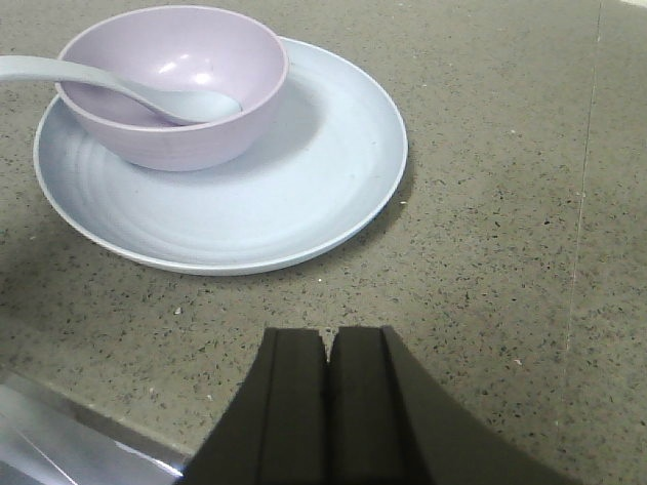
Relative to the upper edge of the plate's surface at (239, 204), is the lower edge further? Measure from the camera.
no
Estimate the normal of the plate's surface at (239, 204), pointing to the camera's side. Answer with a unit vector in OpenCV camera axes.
(0.09, -0.62, -0.78)
